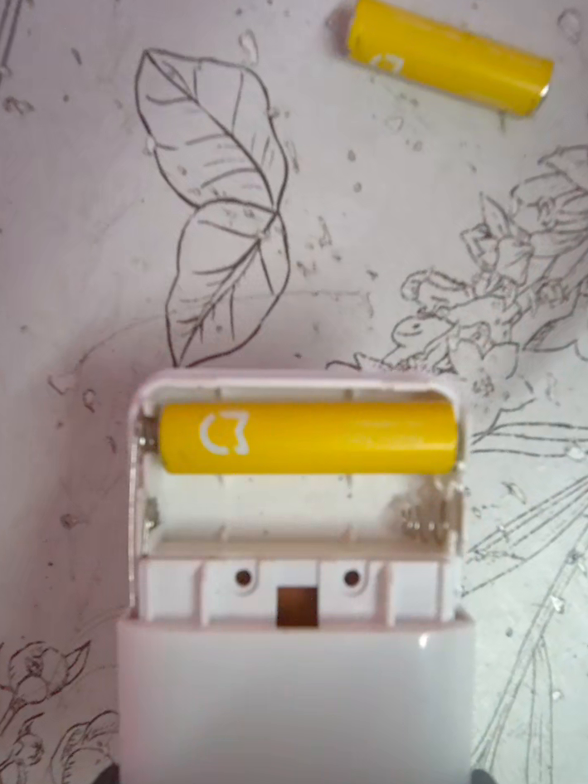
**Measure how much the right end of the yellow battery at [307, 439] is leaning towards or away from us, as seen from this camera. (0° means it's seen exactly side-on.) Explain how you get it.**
Ends: right [458, 436]; left [158, 441]
Axis, left to right (right, down, forward): [1.00, -0.01, 0.03]
Result: Away by 3°

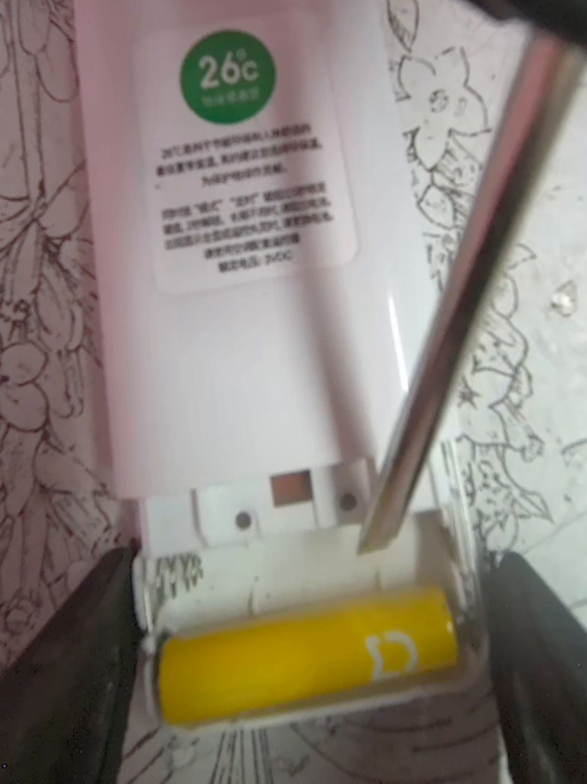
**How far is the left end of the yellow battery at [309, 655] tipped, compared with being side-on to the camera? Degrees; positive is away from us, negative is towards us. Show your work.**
Ends: left [158, 693]; right [452, 618]
Axis, right to left (right, down, forward): [-0.97, 0.22, 0.07]
Result: 7

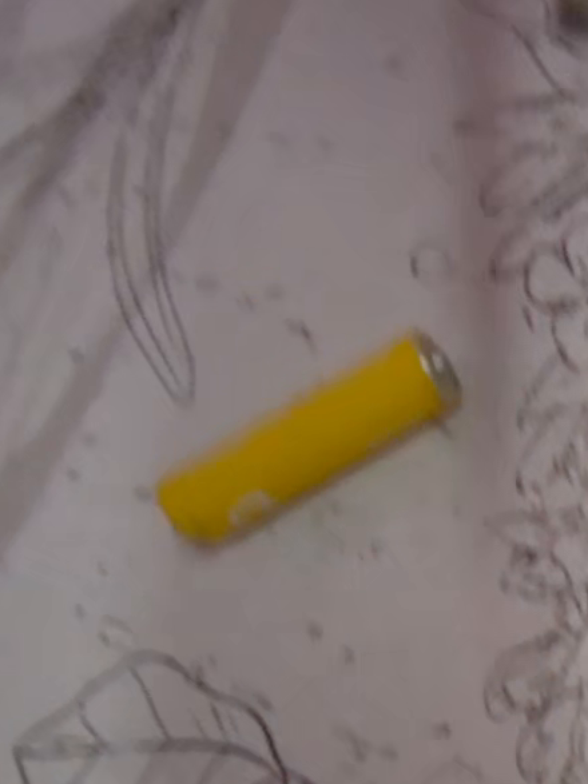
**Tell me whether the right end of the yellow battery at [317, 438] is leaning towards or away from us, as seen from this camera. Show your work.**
Ends: right [448, 360]; left [173, 524]
Axis, left to right (right, down, forward): [0.76, -0.53, -0.37]
Result: Towards

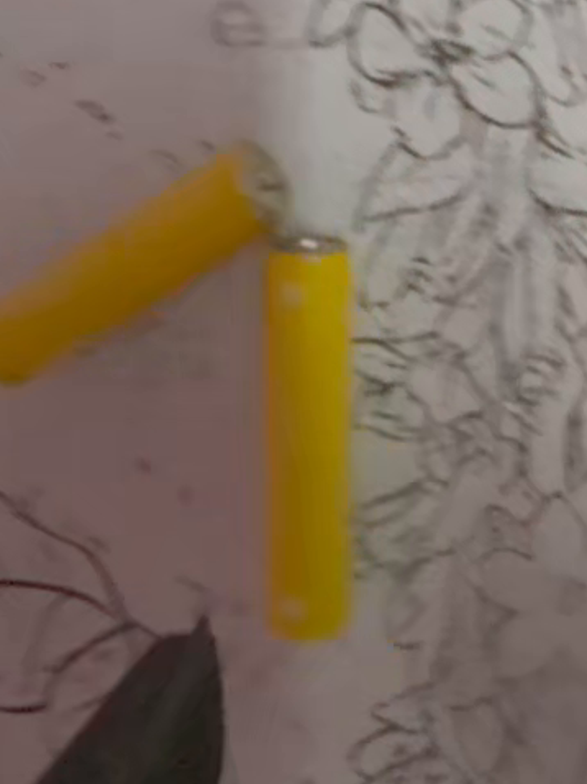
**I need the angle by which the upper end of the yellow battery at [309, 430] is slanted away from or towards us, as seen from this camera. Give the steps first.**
Ends: upper [309, 238]; lower [308, 640]
Axis, lower to upper (right, down, forward): [-0.02, -0.95, -0.30]
Result: Towards by 20°

